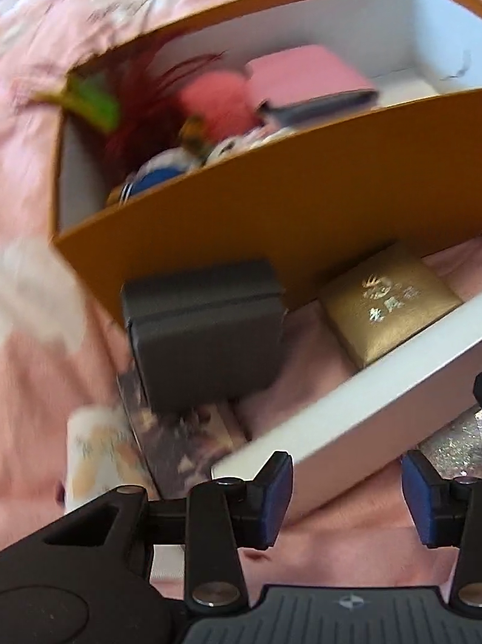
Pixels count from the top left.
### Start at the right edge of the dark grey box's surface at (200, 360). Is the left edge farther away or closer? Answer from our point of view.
Closer.

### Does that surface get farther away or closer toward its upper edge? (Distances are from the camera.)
Closer.

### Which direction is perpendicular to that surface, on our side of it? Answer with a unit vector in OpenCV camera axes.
x=0.26, y=0.77, z=-0.59

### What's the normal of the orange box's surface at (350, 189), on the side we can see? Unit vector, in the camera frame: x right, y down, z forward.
x=0.28, y=0.77, z=-0.58

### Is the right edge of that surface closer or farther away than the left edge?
Farther away.

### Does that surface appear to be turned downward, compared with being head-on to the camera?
Yes.

